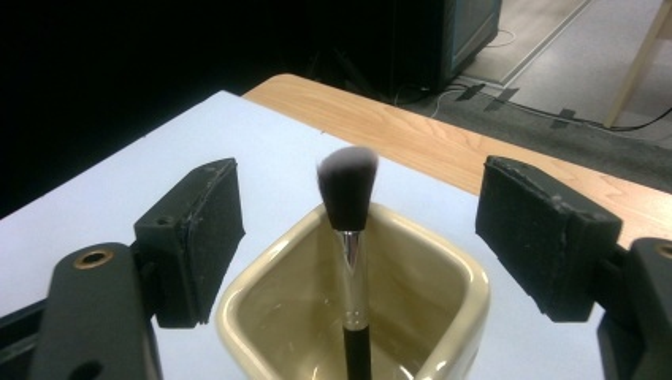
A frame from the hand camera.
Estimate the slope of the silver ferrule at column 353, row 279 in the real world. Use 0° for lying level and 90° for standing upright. 56°
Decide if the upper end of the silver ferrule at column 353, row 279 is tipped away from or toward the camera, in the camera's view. toward
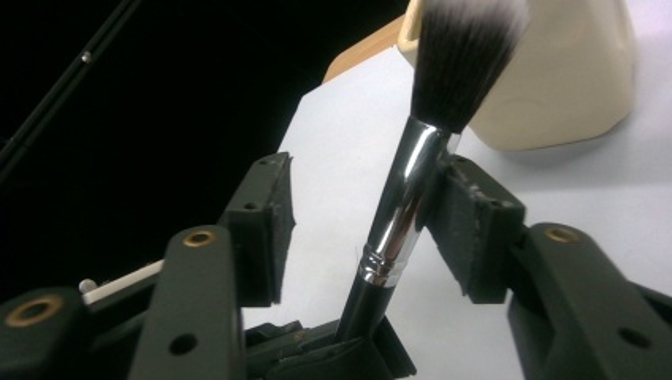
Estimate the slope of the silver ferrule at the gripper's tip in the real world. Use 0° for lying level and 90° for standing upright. 26°
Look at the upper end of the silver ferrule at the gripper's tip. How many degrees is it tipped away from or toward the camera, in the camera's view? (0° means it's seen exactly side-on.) 18° toward
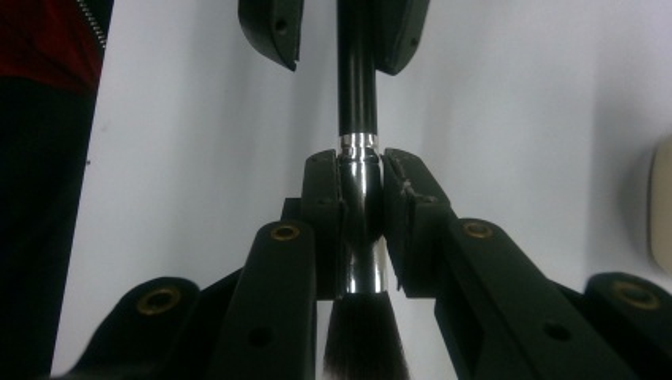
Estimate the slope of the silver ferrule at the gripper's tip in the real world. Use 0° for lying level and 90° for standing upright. 7°
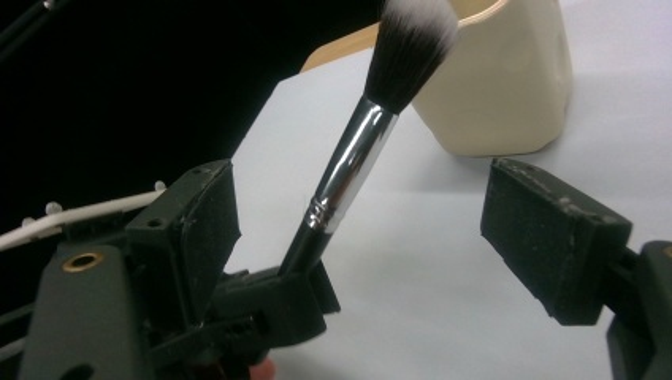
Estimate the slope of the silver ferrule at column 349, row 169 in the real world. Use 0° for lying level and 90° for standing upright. 22°
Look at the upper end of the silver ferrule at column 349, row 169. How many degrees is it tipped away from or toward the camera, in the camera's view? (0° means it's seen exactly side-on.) 13° toward
